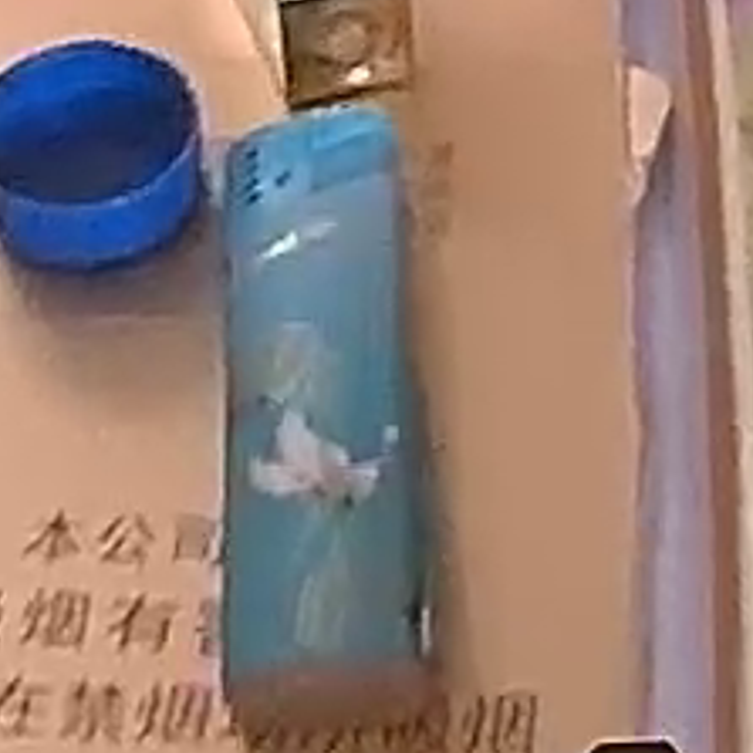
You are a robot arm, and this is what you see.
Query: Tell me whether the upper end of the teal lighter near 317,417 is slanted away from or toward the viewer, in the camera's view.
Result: away
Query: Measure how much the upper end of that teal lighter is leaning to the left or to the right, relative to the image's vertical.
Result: left by 3 degrees
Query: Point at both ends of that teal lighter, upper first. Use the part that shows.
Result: 300,106 and 332,728
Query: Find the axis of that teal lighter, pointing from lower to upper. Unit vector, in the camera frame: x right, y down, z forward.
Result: (-0.06, -0.78, 0.62)
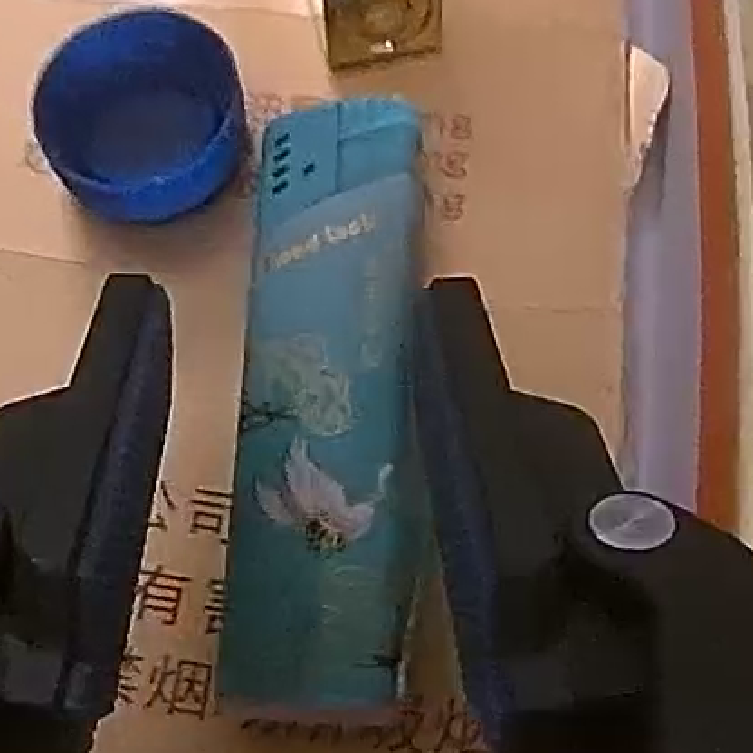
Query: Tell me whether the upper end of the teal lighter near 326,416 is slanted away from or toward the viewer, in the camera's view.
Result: away
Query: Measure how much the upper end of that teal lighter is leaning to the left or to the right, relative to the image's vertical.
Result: right by 2 degrees
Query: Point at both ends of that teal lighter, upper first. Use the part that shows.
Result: 337,99 and 313,729
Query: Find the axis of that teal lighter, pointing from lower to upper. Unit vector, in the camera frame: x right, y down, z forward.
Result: (0.01, -0.95, 0.31)
